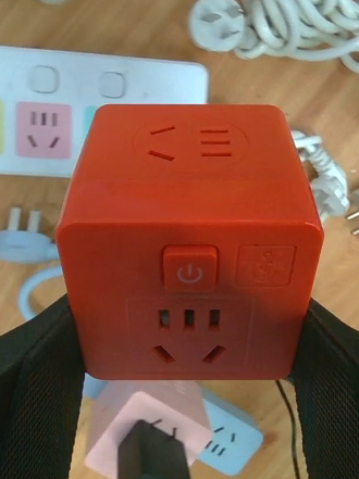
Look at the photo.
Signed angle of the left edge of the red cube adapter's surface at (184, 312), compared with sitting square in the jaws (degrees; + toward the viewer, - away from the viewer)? 3
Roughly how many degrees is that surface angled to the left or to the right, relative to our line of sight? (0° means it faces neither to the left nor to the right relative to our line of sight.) right by 2 degrees
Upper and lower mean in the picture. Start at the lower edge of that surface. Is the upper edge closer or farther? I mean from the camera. closer
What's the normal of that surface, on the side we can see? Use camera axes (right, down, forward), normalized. [0.01, 0.60, -0.80]
